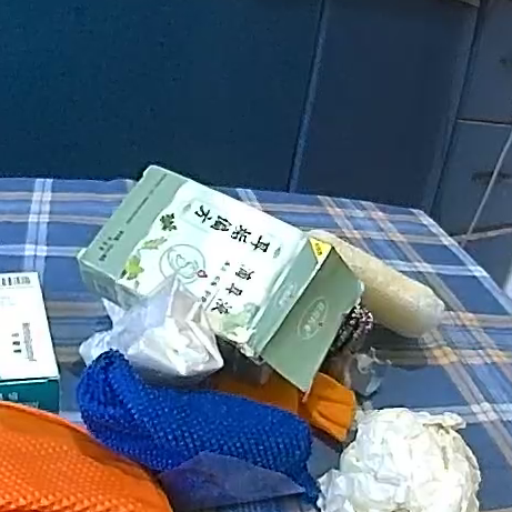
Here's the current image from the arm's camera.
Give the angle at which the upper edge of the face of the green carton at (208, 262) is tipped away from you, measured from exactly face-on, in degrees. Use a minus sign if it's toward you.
29
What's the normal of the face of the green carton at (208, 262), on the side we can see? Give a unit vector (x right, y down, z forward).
[0.04, -0.49, -0.87]
